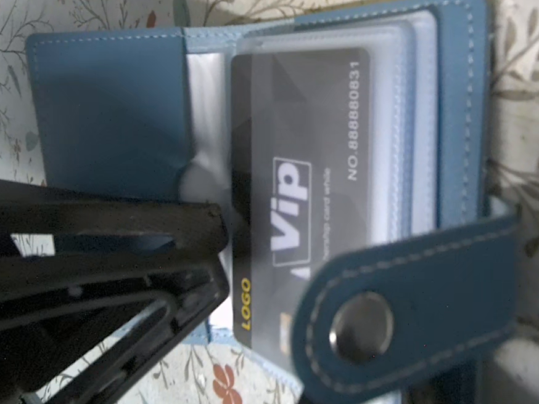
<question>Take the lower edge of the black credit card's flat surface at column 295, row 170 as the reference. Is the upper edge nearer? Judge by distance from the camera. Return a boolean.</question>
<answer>true</answer>
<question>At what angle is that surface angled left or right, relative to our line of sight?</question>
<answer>left by 46 degrees</answer>
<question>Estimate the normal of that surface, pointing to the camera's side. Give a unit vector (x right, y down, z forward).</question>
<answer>x=-0.76, y=0.15, z=-0.64</answer>
